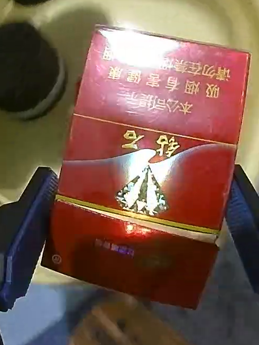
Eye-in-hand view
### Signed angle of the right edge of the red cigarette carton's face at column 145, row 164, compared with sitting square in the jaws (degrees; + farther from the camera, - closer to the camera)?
-6

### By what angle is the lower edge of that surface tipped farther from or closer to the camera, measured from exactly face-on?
3° farther

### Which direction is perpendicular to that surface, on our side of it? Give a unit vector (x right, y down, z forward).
[-0.13, 0.07, -0.99]

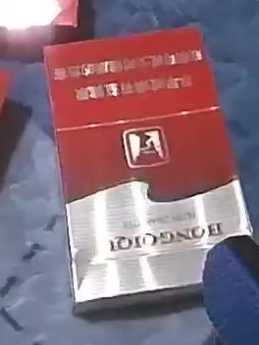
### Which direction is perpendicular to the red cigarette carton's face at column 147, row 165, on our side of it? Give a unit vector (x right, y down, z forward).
[0.10, -0.33, -0.94]

